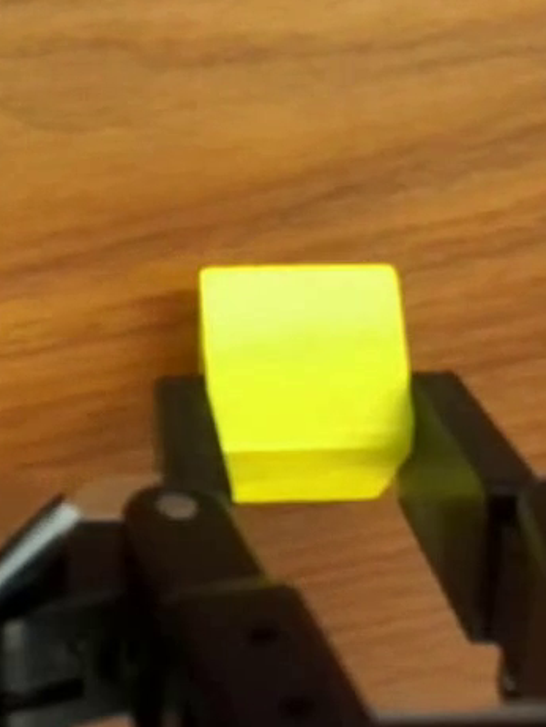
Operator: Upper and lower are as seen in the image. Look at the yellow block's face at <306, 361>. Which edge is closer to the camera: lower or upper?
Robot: lower
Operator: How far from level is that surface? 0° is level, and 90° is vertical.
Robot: 33 degrees
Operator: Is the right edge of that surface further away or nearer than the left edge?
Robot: further away
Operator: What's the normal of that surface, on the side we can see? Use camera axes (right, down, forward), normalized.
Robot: [0.14, -0.35, -0.93]
